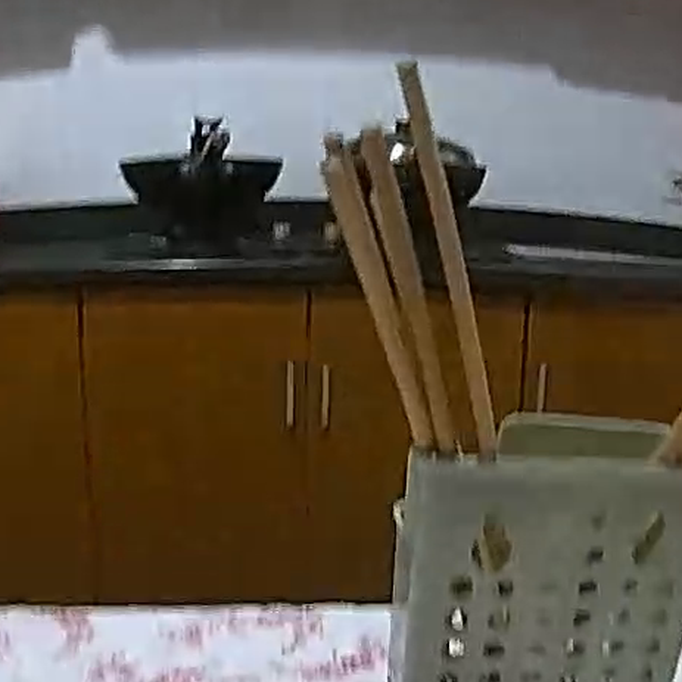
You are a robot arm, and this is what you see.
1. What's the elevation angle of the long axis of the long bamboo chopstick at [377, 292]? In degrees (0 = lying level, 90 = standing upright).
61 degrees
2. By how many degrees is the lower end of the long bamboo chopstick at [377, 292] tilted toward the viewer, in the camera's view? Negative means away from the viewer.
-27
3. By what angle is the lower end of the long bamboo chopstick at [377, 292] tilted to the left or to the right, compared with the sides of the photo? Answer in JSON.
{"direction": "right", "degrees": 18}
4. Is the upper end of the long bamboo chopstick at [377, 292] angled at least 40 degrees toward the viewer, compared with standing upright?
No
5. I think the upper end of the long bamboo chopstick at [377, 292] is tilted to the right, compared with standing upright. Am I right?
No
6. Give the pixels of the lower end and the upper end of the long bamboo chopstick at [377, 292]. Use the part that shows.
[426, 449] and [325, 137]
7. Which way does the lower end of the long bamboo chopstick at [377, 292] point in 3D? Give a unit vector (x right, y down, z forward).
[0.29, 0.83, 0.48]
